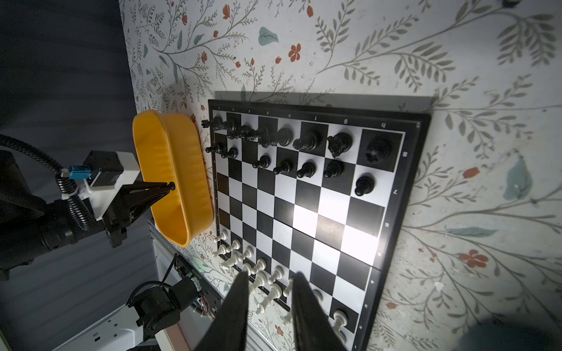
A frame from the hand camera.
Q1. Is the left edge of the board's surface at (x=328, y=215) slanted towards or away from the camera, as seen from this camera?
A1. Away

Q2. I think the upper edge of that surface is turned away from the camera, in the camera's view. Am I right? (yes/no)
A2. No

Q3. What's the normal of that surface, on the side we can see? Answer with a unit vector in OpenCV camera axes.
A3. (-0.59, 0.26, -0.77)

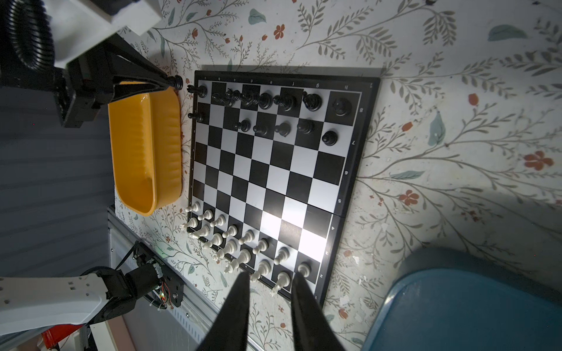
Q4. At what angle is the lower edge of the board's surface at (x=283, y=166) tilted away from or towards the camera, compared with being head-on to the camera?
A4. 7° away

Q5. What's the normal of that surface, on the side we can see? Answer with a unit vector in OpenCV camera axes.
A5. (-0.49, 0.15, -0.86)

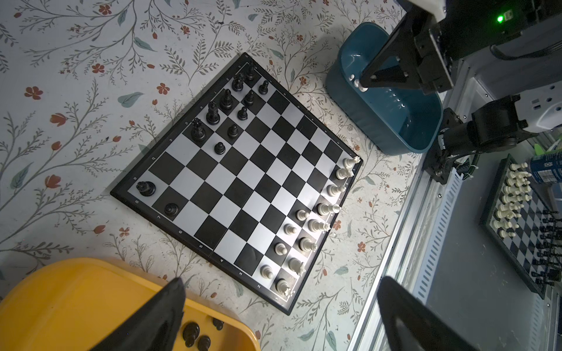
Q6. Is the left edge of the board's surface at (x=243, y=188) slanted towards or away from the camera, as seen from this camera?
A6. Towards

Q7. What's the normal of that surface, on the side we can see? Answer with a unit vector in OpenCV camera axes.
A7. (0.33, -0.18, -0.93)

